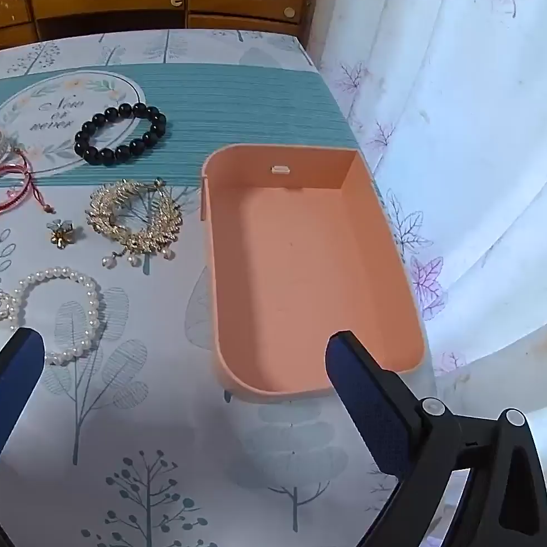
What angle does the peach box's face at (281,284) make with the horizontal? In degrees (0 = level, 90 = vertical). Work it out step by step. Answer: Normal (right, down, forward): x=0.23, y=-0.46, z=-0.86
Up: x=0.21, y=-0.47, z=-0.86
Result: 2°.
